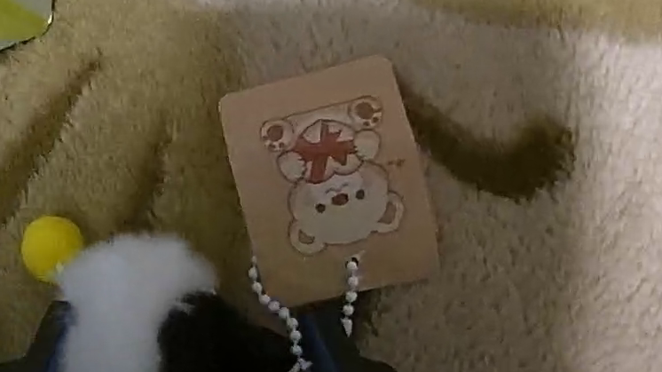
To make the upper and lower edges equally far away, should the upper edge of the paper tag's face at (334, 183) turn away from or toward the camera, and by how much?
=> turn it 2° toward the camera
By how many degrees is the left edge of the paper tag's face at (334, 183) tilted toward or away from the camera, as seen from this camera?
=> 3° toward the camera
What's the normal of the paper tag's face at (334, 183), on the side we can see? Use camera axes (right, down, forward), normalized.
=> x=0.05, y=-0.02, z=-1.00
